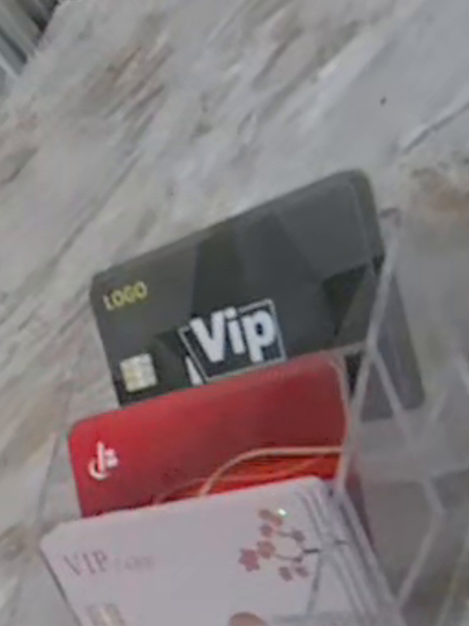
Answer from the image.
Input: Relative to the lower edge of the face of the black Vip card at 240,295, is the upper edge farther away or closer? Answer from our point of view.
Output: Closer.
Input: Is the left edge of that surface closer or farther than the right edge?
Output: Farther.
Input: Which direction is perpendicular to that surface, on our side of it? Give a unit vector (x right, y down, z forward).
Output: x=-0.54, y=0.25, z=-0.80
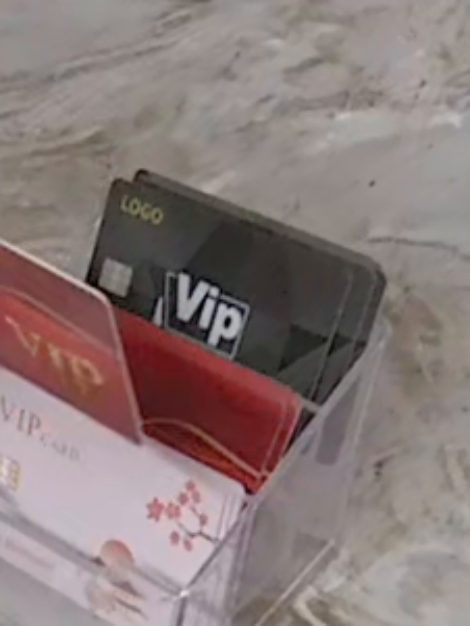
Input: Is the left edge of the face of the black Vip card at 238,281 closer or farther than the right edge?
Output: Farther.
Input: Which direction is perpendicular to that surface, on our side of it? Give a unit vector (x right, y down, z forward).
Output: x=-0.48, y=-0.03, z=-0.88
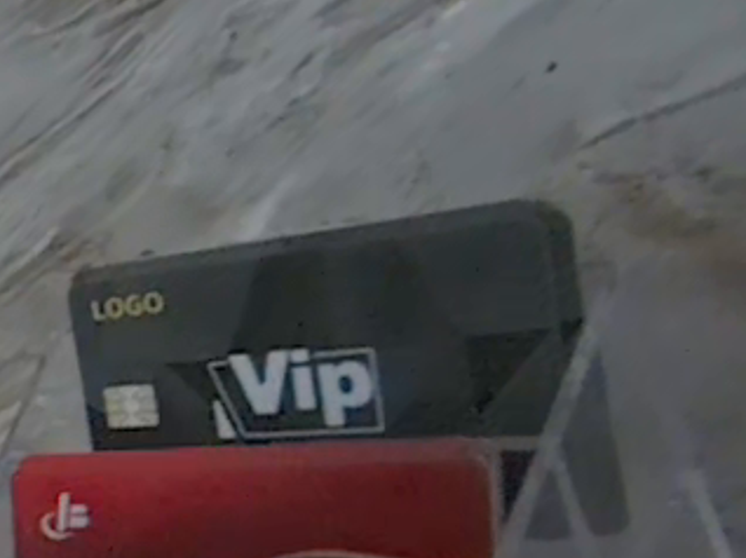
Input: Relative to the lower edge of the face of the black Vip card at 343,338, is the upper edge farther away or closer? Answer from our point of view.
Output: Closer.
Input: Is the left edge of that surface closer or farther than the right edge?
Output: Farther.
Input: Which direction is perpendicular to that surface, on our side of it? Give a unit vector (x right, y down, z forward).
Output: x=-0.50, y=0.17, z=-0.85
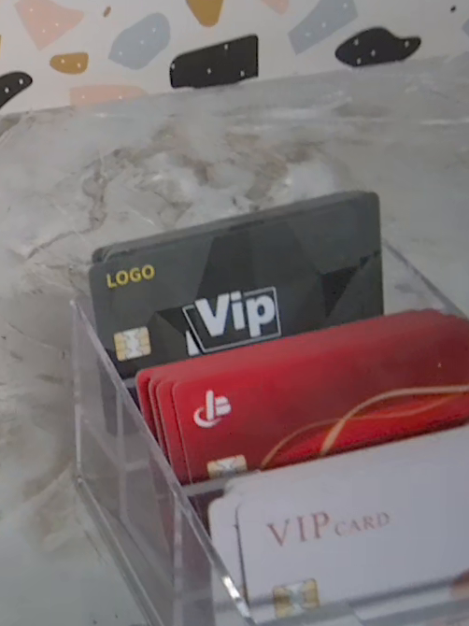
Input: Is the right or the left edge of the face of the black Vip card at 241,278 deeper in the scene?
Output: Right.
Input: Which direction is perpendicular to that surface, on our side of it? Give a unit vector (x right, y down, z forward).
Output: x=0.57, y=0.08, z=-0.81
